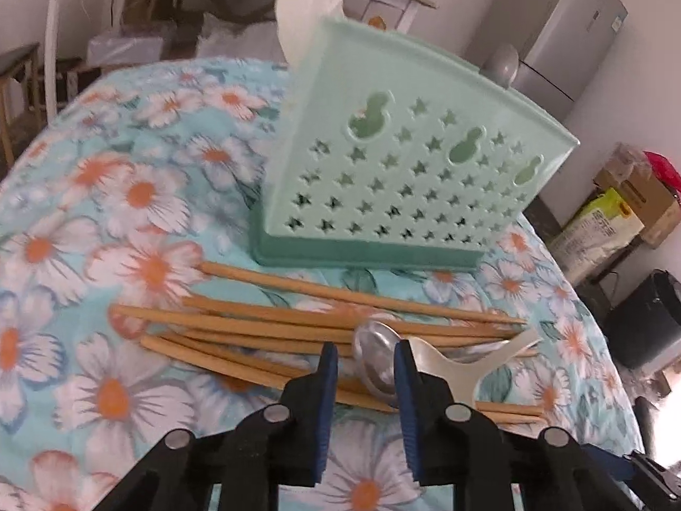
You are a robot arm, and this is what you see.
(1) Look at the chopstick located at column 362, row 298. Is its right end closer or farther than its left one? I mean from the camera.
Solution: farther
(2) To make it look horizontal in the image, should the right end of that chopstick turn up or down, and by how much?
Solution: turn it up by 10°
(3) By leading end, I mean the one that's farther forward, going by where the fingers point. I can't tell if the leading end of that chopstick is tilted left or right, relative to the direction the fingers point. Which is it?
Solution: right
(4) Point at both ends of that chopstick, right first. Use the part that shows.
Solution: column 525, row 324 and column 199, row 267
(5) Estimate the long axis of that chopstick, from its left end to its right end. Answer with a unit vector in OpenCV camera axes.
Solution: x=0.93, y=0.21, z=0.31
